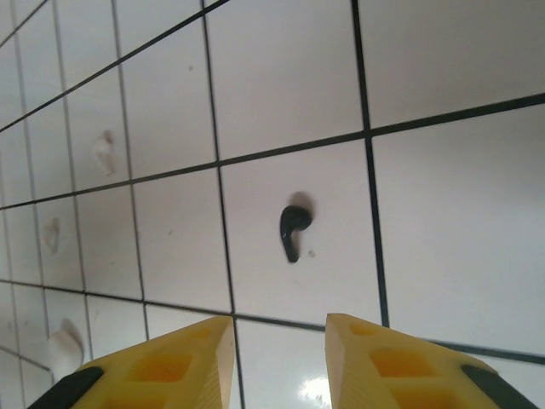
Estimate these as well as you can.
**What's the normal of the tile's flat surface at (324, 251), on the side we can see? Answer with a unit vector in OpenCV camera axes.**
[-0.57, 0.06, -0.82]

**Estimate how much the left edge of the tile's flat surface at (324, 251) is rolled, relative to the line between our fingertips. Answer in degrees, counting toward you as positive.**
-34

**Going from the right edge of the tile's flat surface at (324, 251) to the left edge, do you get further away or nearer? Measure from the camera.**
Further away.

